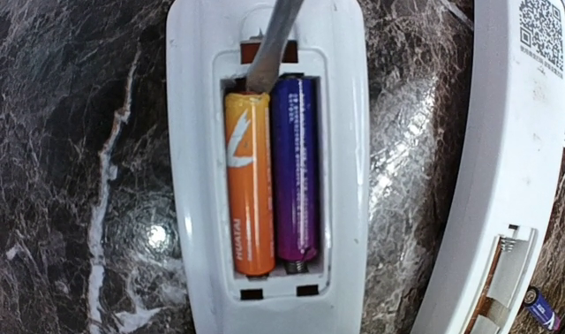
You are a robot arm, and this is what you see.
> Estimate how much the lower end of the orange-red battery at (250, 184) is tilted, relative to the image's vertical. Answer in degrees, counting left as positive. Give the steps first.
Ends: lower (254, 275); upper (247, 92)
Result: -2
